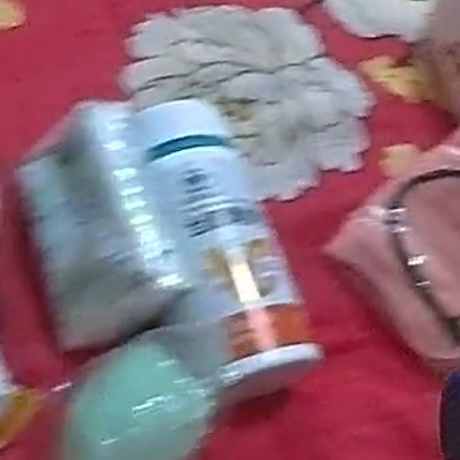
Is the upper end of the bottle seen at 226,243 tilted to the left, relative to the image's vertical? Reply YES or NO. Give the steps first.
Ends: upper 169,98; lower 282,388
Result: YES
